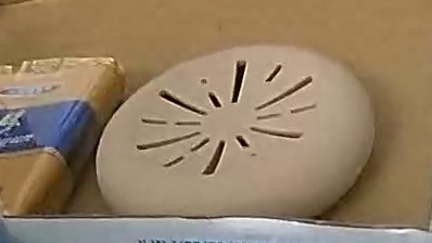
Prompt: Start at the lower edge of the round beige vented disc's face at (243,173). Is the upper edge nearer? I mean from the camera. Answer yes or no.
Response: no

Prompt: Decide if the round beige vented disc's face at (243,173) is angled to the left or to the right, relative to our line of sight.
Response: left

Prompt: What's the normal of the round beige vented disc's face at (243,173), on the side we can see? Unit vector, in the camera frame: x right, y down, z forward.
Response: (-0.23, -0.79, -0.57)

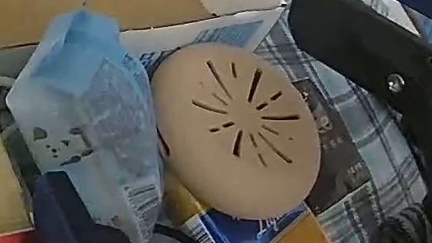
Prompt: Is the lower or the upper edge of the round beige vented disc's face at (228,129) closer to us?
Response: lower

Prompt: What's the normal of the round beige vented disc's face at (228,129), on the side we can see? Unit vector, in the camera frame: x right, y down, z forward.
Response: (0.48, -0.61, -0.63)

